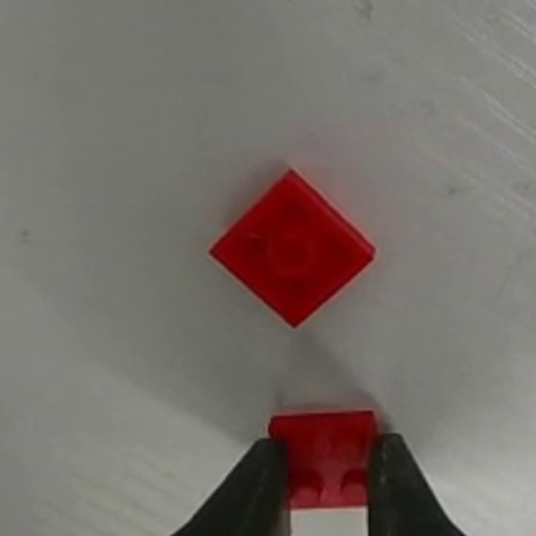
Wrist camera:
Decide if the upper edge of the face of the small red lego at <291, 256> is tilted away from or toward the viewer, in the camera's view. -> Toward.
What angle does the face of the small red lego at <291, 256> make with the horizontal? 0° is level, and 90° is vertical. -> 6°.
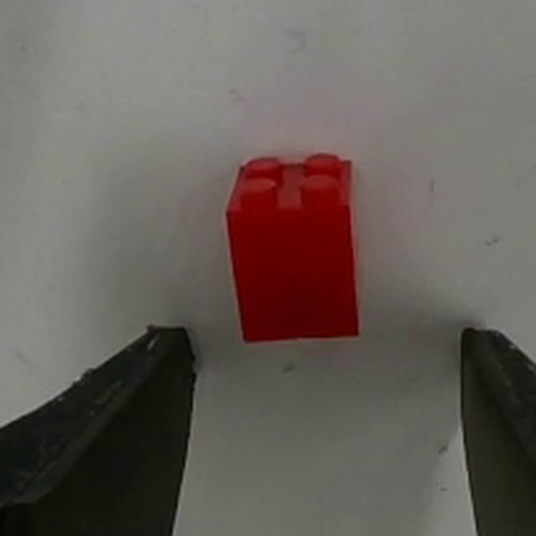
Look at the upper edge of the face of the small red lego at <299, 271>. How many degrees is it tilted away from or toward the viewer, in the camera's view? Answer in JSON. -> {"direction": "toward", "degrees": 32}
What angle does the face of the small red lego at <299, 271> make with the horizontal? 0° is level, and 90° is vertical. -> 5°.
